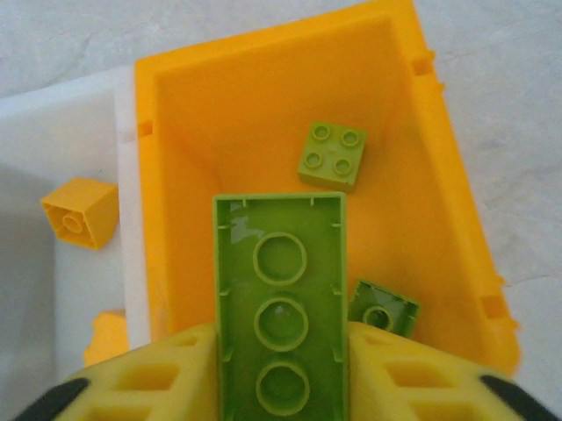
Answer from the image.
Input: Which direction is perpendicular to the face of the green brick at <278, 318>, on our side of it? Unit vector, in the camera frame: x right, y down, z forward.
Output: x=-0.09, y=-0.04, z=-1.00
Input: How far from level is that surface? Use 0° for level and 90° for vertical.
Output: 10 deg
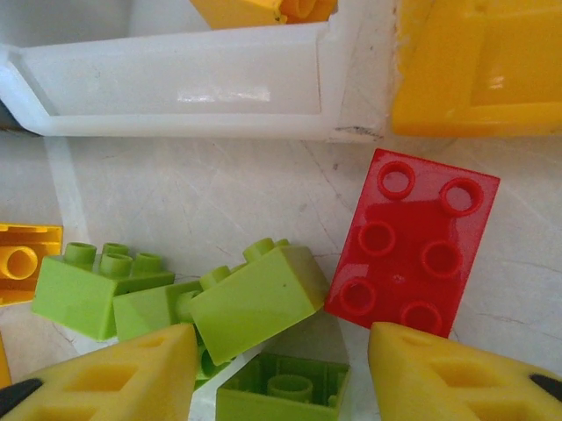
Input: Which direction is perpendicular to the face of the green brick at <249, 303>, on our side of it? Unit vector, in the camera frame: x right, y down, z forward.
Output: x=-0.30, y=-0.10, z=-0.95
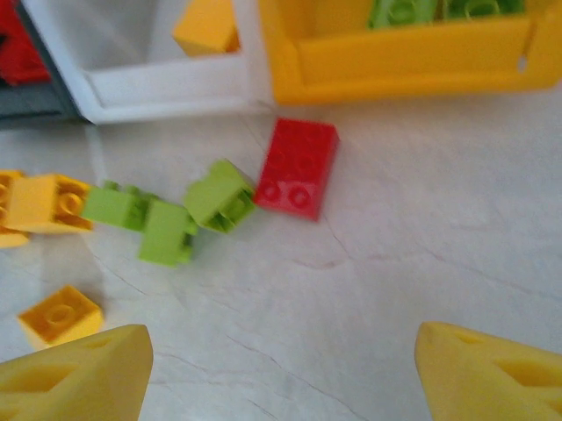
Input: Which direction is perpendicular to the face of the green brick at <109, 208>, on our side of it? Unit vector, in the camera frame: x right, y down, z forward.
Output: x=-0.29, y=-0.21, z=-0.93
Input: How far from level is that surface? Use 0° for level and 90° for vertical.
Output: 1 deg
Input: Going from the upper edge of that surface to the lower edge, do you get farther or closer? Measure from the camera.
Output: closer
